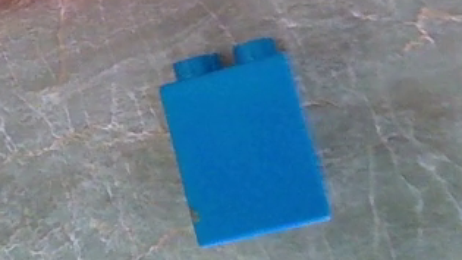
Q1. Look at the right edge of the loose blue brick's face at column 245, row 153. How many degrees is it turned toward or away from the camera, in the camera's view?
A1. 6° toward

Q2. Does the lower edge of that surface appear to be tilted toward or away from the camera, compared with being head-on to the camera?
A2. Away

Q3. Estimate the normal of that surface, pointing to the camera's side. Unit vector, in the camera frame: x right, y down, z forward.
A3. (-0.12, 0.13, -0.98)

